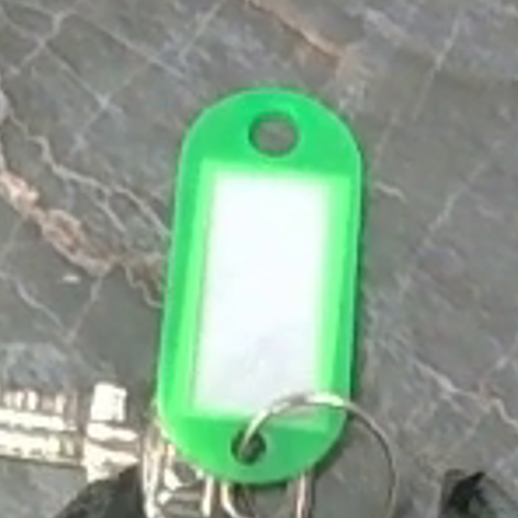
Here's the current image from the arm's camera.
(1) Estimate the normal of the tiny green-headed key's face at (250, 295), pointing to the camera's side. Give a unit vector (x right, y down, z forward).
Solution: x=0.07, y=-0.36, z=-0.93
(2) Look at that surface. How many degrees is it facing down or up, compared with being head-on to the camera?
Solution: 20° up
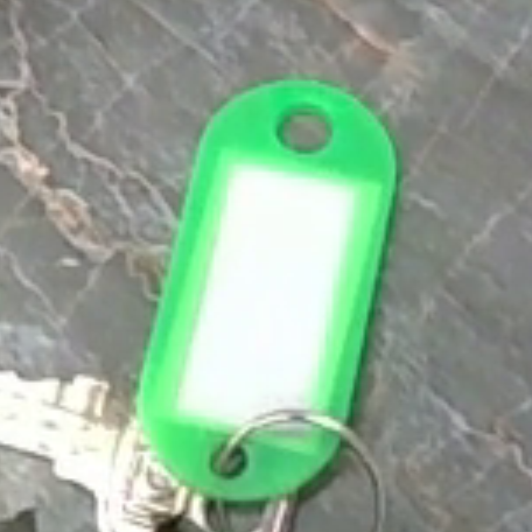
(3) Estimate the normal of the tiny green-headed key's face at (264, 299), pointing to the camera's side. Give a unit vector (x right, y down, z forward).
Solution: x=0.03, y=-0.37, z=-0.93
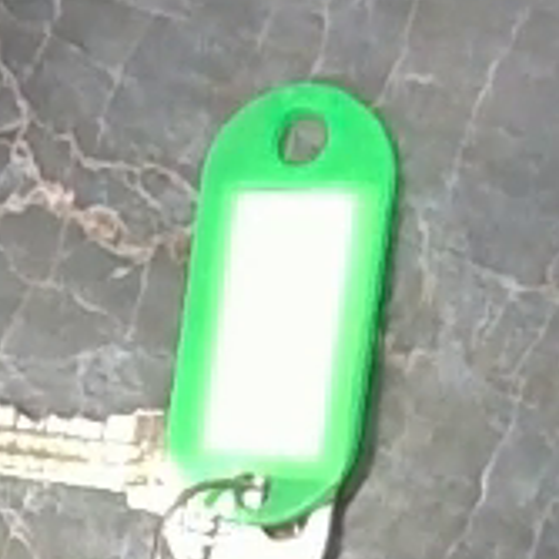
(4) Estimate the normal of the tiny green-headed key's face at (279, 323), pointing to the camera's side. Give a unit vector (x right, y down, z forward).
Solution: x=-0.28, y=-0.30, z=-0.91
